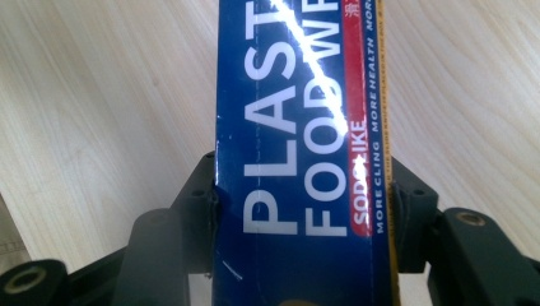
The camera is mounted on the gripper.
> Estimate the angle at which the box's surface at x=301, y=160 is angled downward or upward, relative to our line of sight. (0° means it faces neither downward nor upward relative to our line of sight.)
3 degrees upward
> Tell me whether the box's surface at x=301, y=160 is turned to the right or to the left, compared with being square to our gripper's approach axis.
To the left
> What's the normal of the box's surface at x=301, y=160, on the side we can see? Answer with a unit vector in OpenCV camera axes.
[-0.12, -0.08, -0.99]
